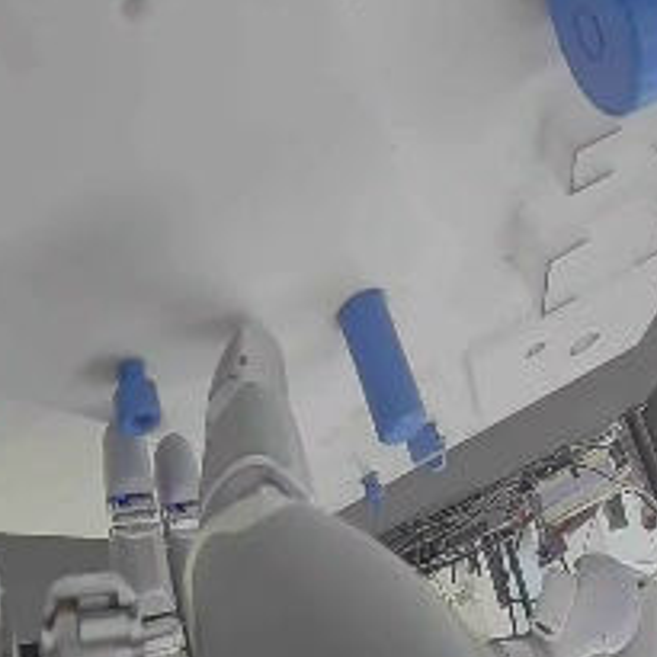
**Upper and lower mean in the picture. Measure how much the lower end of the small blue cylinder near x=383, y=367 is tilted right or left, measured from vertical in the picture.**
20 deg right

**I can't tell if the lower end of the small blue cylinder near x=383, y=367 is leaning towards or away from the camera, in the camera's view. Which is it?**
towards

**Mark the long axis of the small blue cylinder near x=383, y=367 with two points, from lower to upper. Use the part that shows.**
x=408, y=440 and x=356, y=295

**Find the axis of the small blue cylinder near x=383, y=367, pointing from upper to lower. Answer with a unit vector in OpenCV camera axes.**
x=0.30, y=0.74, z=-0.60

